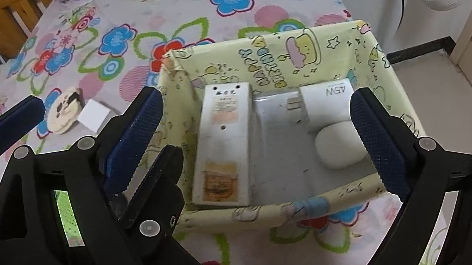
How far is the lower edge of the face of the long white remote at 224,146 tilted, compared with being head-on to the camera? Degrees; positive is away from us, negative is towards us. -23
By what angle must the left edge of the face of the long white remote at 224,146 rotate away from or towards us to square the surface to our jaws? turn it towards us by 7 degrees
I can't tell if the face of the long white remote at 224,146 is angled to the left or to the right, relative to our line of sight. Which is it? left
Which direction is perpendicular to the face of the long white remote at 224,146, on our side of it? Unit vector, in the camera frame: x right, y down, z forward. x=-0.17, y=-0.43, z=-0.89
